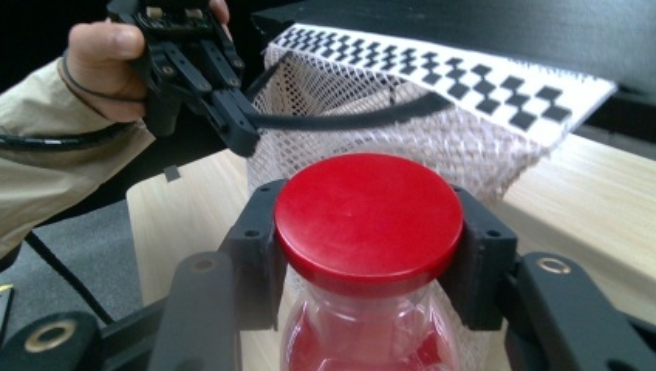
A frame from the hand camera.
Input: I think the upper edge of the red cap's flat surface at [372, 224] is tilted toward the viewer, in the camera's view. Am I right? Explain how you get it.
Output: Normal (right, down, forward): (-0.02, -0.81, -0.59)
Result: no
